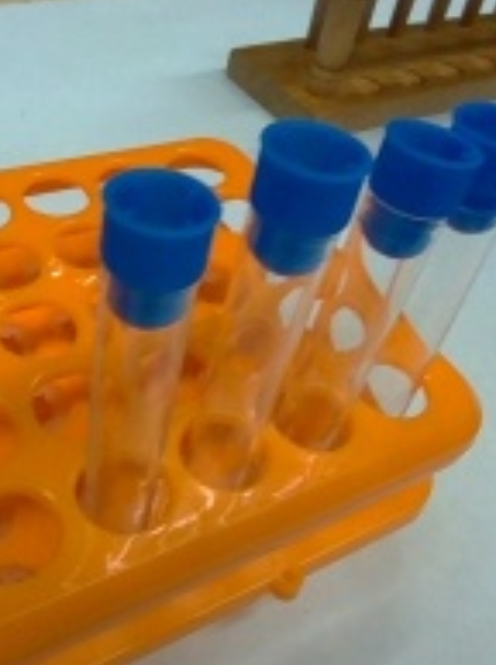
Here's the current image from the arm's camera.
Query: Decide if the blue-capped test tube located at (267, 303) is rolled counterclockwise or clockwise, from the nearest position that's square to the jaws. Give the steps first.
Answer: Ends: lower (207, 483); upper (326, 125)
Axis, upper to lower (right, down, forward): x=-0.21, y=0.65, z=0.73
Fingers: x=-0.09, y=-0.40, z=0.91
Result: Clockwise
